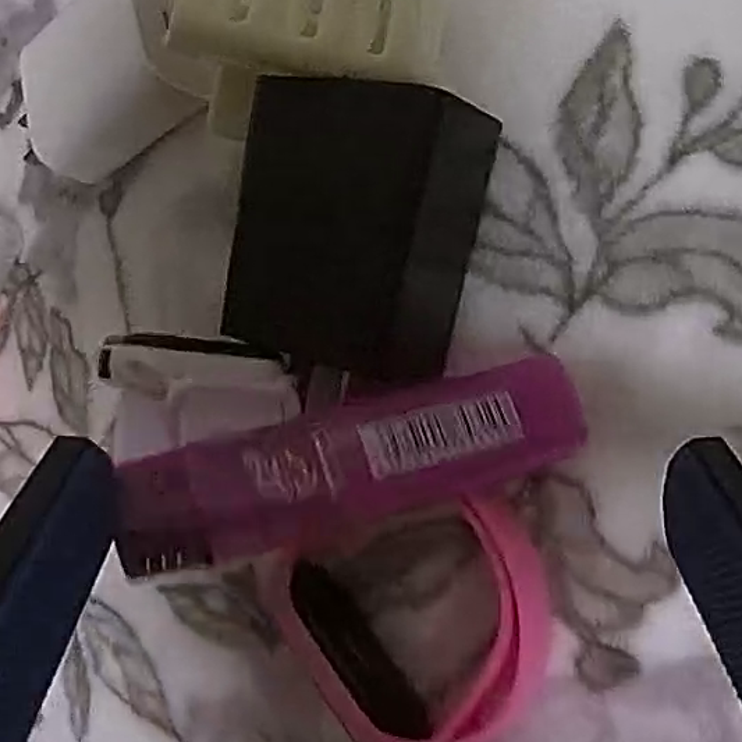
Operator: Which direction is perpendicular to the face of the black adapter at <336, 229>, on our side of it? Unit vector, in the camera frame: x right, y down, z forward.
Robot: x=-0.52, y=0.07, z=-0.85
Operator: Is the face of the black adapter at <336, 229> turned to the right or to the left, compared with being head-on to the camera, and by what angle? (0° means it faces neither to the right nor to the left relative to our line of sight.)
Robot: 33 degrees left.
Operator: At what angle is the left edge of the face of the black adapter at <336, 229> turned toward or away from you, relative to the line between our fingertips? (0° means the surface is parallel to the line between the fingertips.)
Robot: 30 degrees away.
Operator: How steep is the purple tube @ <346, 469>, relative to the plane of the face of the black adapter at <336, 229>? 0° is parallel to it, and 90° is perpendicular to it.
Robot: 49 degrees.
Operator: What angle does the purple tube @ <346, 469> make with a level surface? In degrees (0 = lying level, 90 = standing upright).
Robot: 45 degrees.
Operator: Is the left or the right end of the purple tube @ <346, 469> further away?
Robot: Right.
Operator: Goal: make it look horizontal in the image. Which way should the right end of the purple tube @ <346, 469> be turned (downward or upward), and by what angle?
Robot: Turn it 16 degrees down.
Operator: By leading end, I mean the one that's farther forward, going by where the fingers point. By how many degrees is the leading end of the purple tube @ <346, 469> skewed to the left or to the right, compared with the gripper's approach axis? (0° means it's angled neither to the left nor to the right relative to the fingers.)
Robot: 67 degrees right.
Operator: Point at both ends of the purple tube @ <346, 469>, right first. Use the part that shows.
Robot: <578, 396> and <111, 529>
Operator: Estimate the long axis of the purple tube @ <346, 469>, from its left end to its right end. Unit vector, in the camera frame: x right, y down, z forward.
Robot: x=0.92, y=-0.24, z=0.30
